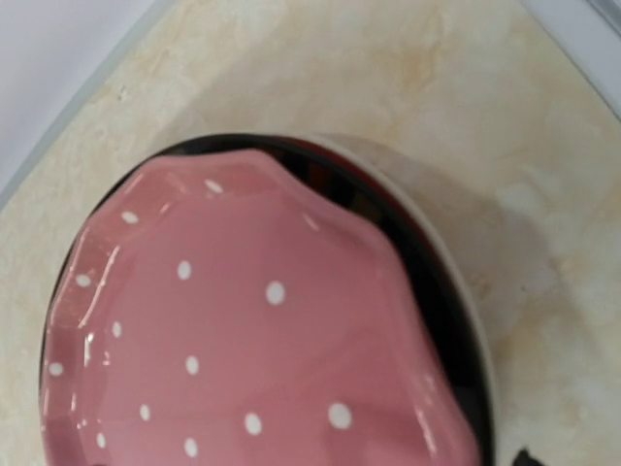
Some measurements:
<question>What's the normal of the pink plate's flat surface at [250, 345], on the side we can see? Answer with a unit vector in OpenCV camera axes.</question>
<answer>[-0.58, -0.11, -0.81]</answer>
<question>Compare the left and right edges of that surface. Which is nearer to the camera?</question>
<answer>The right edge.</answer>
